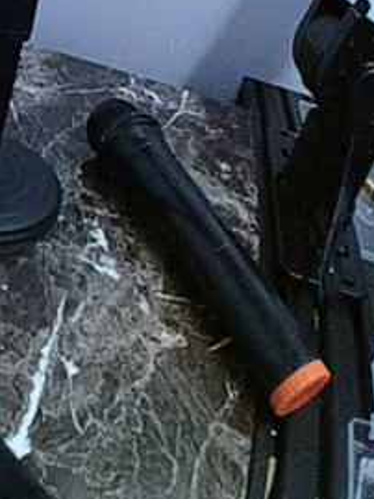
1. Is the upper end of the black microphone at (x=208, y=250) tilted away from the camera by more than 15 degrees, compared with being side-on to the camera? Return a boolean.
True
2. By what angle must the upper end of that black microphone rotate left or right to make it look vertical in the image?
Turn it 34 degrees right.
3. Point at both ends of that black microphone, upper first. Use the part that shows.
(x=102, y=104) and (x=304, y=405)
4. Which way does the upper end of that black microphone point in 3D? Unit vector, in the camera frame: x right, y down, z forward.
[-0.50, -0.71, 0.50]
